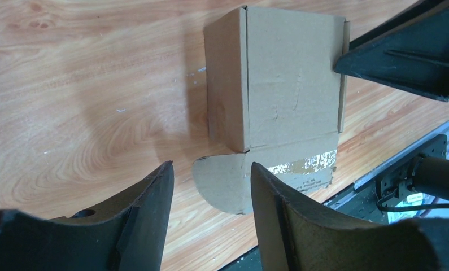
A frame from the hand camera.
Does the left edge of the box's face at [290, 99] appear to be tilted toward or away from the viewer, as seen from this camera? toward
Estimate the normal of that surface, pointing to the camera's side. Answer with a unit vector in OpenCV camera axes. x=0.46, y=0.17, z=-0.87
